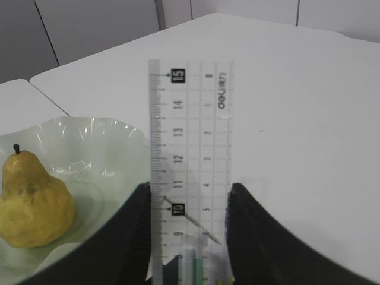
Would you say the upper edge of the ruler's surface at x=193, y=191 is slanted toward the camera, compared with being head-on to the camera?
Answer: Yes
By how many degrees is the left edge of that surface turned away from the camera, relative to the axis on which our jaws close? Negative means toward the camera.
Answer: -3
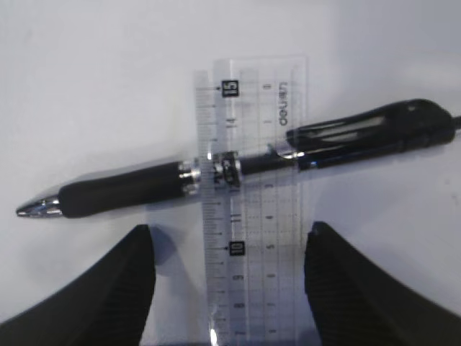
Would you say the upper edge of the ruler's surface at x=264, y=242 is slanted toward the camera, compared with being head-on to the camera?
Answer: Yes
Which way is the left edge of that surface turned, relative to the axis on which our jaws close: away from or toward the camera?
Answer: Toward the camera
